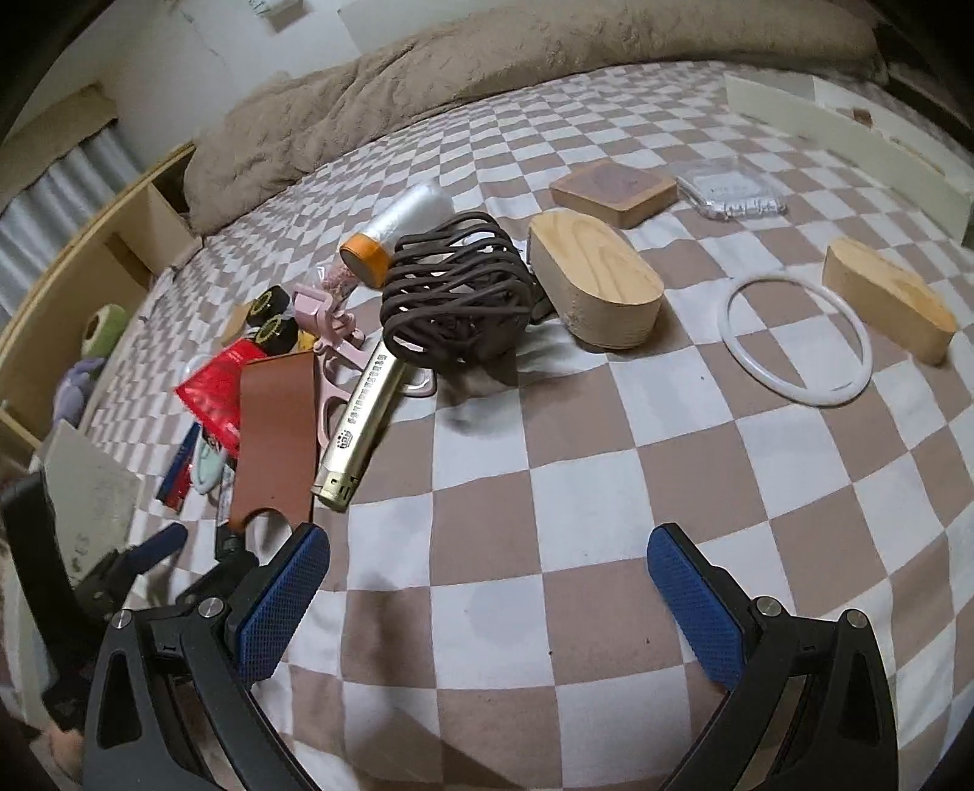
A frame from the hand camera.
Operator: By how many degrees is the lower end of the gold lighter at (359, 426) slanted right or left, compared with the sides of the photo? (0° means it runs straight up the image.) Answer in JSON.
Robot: {"direction": "left", "degrees": 24}
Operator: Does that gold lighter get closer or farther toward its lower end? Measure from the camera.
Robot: Closer
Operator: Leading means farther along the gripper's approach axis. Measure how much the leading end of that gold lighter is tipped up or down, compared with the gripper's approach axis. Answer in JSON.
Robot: {"direction": "up", "degrees": 55}
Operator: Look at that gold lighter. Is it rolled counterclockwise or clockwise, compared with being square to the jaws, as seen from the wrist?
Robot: Clockwise
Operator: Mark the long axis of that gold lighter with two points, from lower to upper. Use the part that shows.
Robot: (326, 507) and (396, 347)
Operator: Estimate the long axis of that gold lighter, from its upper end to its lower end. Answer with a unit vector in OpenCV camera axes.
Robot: [-0.32, 0.87, -0.38]
